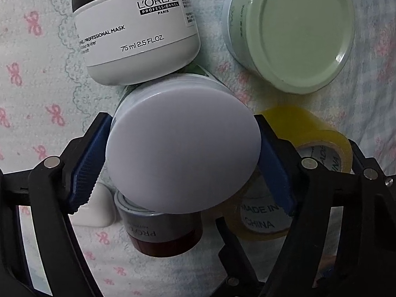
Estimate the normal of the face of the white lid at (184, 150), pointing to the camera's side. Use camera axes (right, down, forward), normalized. x=0.19, y=0.49, z=-0.85
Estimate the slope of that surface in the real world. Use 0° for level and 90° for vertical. 2 degrees
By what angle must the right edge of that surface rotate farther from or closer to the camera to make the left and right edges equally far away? turn it closer to the camera by 9 degrees
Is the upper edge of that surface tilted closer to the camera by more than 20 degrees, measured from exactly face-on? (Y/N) Y
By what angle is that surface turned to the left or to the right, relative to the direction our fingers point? to the right by 6 degrees
